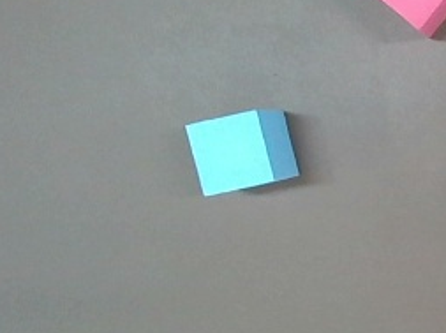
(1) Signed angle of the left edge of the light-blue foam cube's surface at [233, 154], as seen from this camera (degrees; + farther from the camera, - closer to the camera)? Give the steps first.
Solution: Normal (right, down, forward): x=-0.40, y=0.07, z=-0.92
Result: 23
